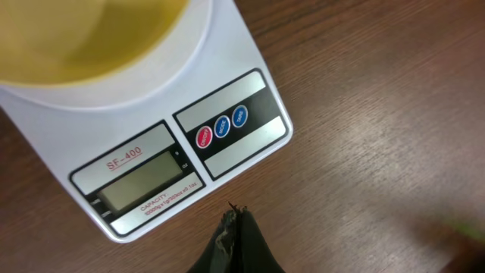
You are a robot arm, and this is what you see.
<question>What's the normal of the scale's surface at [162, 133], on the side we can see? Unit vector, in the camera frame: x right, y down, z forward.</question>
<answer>x=0.28, y=0.17, z=-0.94</answer>
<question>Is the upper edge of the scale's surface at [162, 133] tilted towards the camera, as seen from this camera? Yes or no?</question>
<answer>yes</answer>
